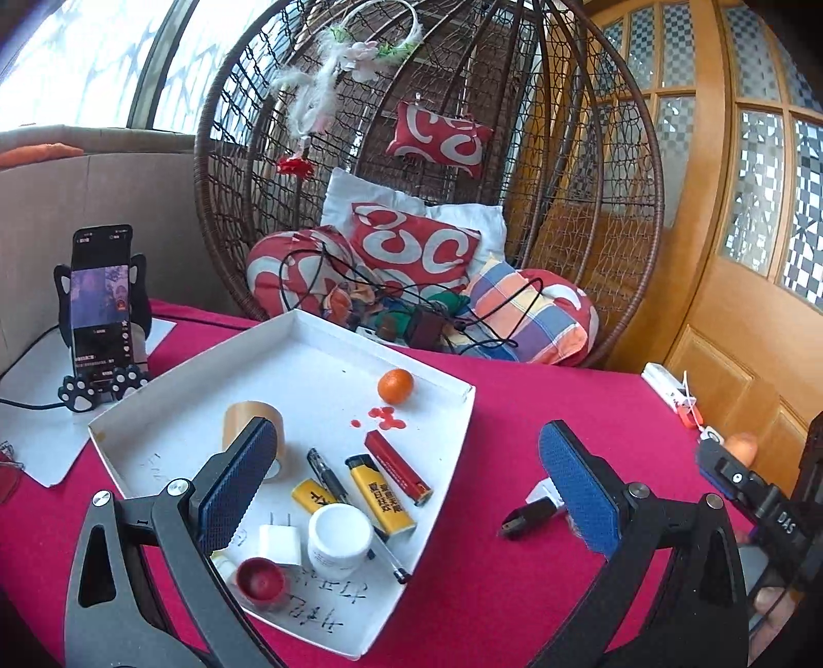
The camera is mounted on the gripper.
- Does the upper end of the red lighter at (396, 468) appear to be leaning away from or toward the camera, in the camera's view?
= Away from the camera.
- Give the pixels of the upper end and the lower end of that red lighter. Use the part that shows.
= (367, 433) and (426, 501)
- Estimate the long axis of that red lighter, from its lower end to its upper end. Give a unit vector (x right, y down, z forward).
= (-0.62, -0.50, 0.60)
